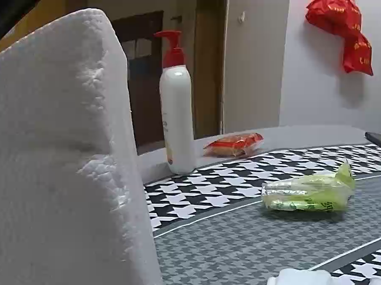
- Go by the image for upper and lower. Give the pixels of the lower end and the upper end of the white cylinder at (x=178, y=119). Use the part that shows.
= (x=182, y=174) and (x=177, y=65)
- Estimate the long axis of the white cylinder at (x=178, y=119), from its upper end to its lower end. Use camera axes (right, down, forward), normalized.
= [0.11, 0.97, 0.21]
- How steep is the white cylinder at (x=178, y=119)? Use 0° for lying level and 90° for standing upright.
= 87 degrees.
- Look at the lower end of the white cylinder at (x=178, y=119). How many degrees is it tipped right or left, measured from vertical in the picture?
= Right by 3 degrees.
